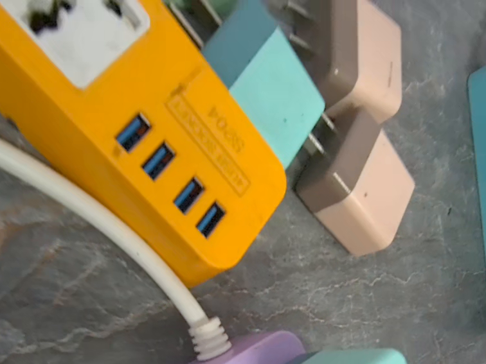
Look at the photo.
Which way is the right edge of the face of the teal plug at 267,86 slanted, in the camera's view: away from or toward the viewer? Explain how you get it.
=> Normal (right, down, forward): x=0.54, y=-0.31, z=-0.78
Result: away
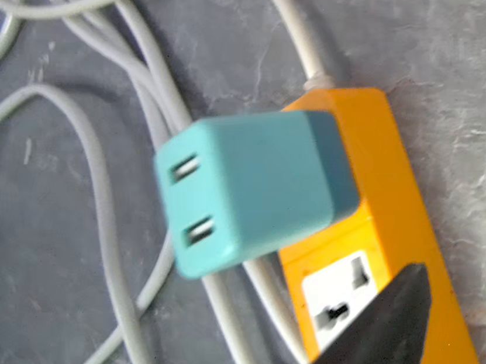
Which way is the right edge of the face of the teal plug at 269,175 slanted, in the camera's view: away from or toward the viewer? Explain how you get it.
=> Normal (right, down, forward): x=0.47, y=-0.30, z=-0.83
Result: away
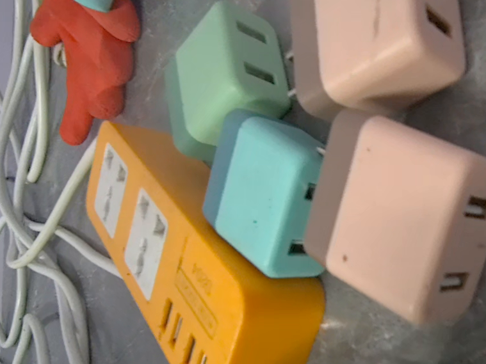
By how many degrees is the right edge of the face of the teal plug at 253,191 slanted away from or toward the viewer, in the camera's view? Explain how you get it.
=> Normal (right, down, forward): x=-0.85, y=-0.11, z=-0.52
Result: 57° toward
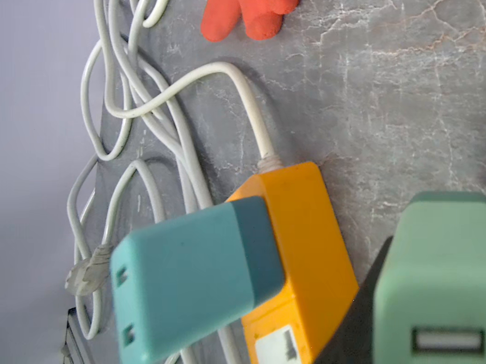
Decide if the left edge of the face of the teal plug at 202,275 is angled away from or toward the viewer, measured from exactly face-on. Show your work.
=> Normal (right, down, forward): x=0.34, y=-0.35, z=-0.88
Result: toward
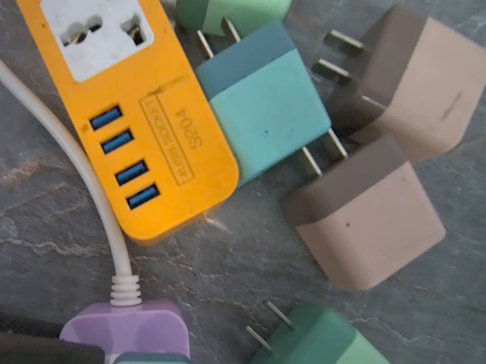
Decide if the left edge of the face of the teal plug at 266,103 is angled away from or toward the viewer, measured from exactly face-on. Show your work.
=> Normal (right, down, forward): x=0.29, y=-0.20, z=-0.93
Result: toward
